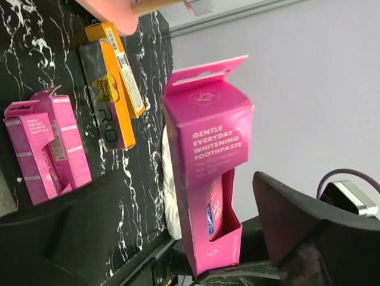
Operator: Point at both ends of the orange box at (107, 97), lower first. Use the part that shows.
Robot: (119, 149) and (94, 39)
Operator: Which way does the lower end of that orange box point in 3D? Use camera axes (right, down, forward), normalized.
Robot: (0.18, 0.97, 0.15)
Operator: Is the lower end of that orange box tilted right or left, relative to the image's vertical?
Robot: Right.
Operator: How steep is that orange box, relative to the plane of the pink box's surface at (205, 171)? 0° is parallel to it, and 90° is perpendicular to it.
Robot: 29 degrees.
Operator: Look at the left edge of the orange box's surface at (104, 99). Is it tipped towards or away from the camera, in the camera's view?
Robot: Away.
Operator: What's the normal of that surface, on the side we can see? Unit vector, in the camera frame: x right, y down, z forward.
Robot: (-0.30, 0.22, -0.93)
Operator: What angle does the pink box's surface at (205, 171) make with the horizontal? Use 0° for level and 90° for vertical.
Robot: 64 degrees.
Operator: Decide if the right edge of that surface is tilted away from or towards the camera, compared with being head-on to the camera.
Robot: Away.
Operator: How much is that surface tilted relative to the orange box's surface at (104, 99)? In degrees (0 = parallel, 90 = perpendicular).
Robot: 41 degrees.
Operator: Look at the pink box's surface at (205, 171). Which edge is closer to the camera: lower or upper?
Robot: The upper edge.
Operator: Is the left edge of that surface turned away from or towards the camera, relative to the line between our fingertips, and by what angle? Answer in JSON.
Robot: {"direction": "towards", "degrees": 17}
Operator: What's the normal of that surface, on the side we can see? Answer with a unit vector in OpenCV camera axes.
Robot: (0.29, 0.56, -0.78)
